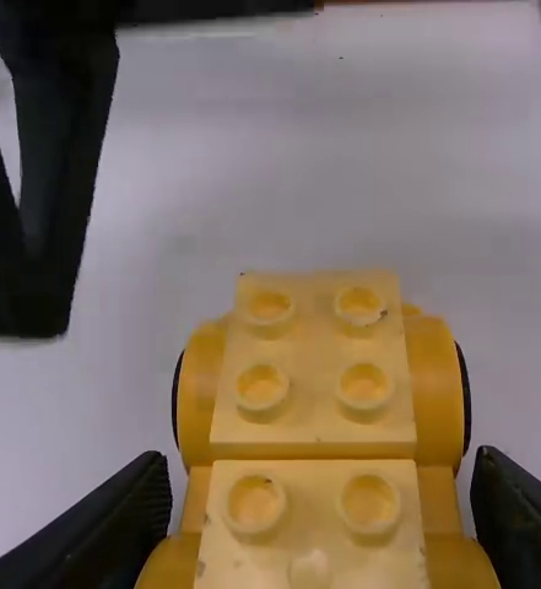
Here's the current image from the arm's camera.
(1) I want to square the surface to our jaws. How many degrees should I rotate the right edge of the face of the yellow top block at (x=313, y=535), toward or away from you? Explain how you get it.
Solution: Normal (right, down, forward): x=-0.12, y=-0.62, z=-0.77
Line between the fingertips: x=0.99, y=-0.01, z=-0.10
Result: Turn it 2 degrees away from me
